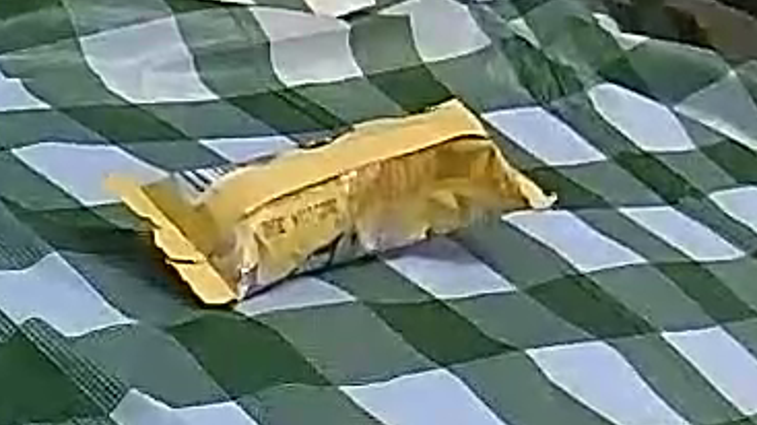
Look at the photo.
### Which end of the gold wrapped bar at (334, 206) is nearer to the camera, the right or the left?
the left end

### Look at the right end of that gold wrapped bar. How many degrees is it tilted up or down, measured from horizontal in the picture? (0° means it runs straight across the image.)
17° up

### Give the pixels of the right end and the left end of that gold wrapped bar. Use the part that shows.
(535, 145) and (132, 271)

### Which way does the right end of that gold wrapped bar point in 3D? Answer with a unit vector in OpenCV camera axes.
[0.68, -0.23, 0.69]

